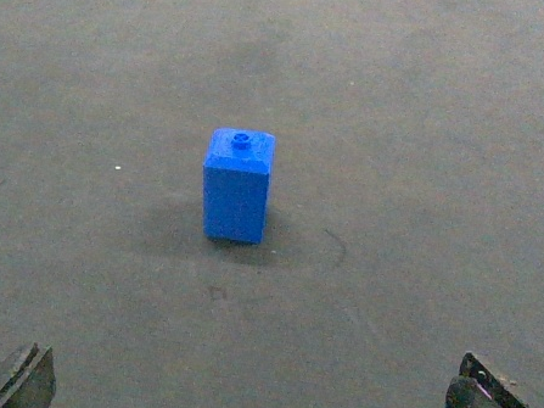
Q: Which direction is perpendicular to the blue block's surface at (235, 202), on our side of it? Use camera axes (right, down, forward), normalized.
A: (-0.10, 0.65, -0.75)
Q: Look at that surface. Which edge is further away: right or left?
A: The left edge.
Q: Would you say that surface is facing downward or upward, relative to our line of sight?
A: Downward.
